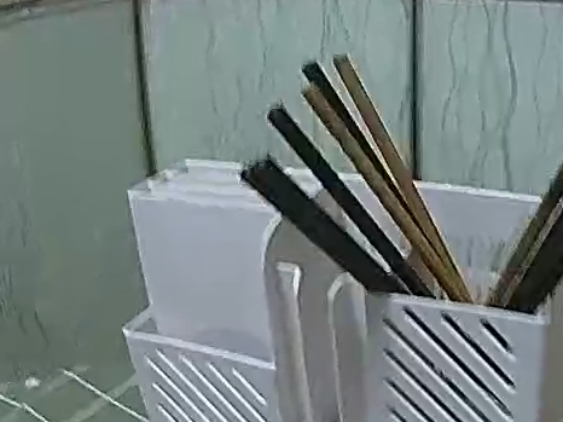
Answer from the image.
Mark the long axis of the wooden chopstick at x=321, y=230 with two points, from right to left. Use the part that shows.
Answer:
x=394, y=298 and x=248, y=162
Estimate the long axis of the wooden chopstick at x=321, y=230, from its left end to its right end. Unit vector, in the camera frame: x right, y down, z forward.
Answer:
x=0.66, y=0.60, z=0.44
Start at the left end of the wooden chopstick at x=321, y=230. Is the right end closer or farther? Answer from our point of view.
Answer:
Farther
